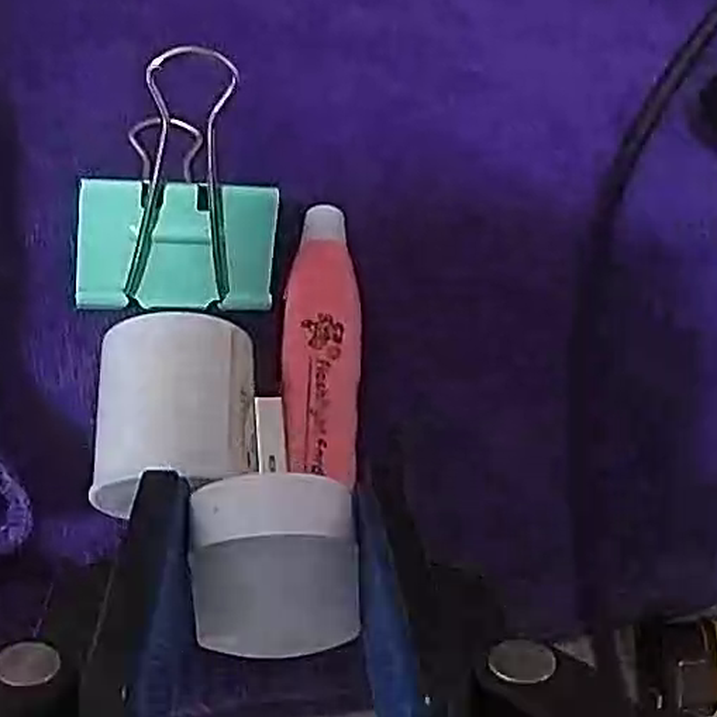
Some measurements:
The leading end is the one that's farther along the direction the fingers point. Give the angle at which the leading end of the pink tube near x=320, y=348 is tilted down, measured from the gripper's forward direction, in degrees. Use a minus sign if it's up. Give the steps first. Ends: upper x=318, y=207; lower x=322, y=489
Axis, lower to upper (right, down, forward): (-0.03, -0.88, 0.47)
Fingers: (-0.11, -0.35, 0.93)
Result: -42
